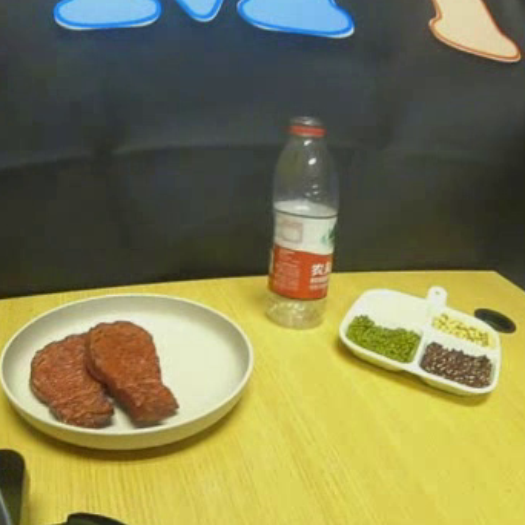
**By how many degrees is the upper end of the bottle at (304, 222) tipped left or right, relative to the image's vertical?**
Right by 3°

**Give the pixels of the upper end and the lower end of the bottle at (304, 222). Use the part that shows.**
(304, 117) and (293, 328)

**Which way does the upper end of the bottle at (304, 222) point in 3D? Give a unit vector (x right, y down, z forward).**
[0.08, -0.98, -0.20]

